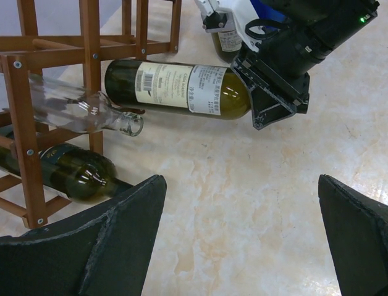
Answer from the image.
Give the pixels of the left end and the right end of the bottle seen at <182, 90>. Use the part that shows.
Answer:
<104, 81> and <251, 97>
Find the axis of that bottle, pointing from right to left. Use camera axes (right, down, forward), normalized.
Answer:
x=-0.92, y=-0.15, z=0.36
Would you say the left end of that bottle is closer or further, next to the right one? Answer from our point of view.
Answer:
further
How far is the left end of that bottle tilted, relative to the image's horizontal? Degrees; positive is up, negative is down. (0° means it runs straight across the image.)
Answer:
6
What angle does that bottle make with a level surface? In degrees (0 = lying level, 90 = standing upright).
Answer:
1°
